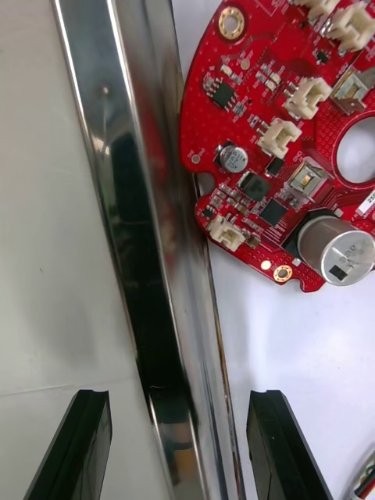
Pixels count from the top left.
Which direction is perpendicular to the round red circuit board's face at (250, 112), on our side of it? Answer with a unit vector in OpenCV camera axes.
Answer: x=0.12, y=0.39, z=-0.91
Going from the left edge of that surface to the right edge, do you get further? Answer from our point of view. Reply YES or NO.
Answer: YES
